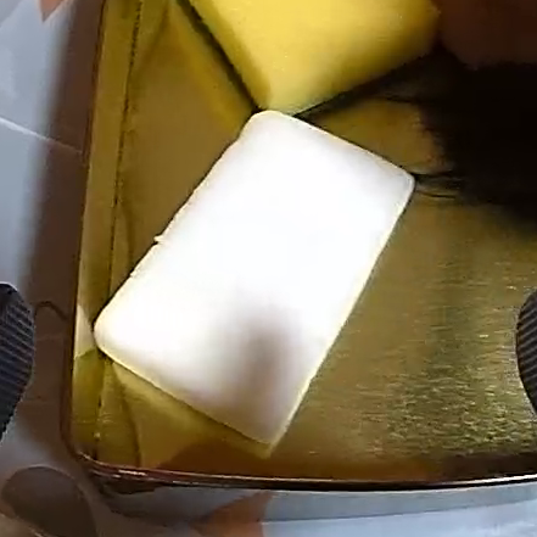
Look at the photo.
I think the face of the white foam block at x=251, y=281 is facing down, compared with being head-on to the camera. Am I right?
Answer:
no
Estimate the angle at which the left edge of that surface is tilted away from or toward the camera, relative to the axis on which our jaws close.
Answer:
toward by 7 deg
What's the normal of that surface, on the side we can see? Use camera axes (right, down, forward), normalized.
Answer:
x=0.14, y=-0.42, z=-0.90
